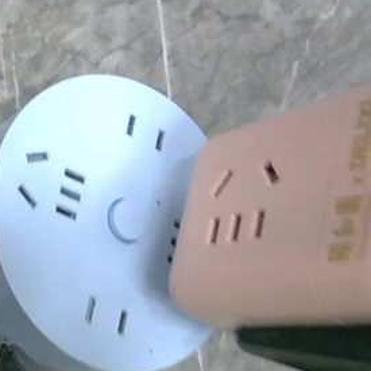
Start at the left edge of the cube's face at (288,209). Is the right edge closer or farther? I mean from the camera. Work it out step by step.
Normal (right, down, forward): [-0.64, -0.42, -0.64]
Result: Closer.
